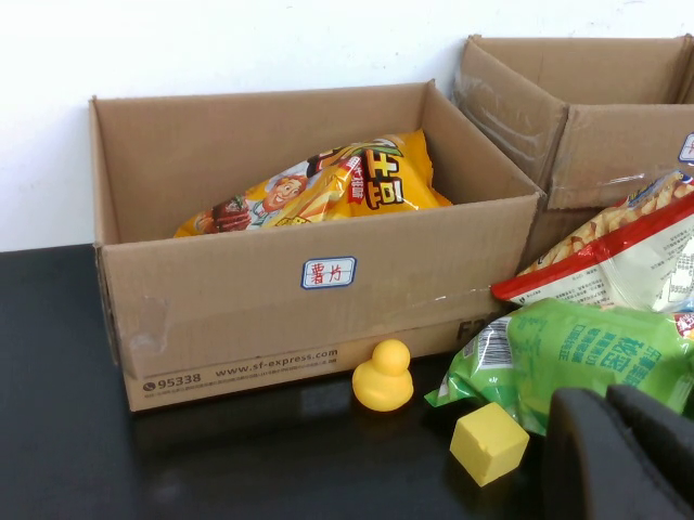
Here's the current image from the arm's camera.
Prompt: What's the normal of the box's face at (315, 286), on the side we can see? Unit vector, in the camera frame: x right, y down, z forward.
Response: x=0.34, y=0.60, z=-0.72

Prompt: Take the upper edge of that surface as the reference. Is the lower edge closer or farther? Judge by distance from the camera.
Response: farther

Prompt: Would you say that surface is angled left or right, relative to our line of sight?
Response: right

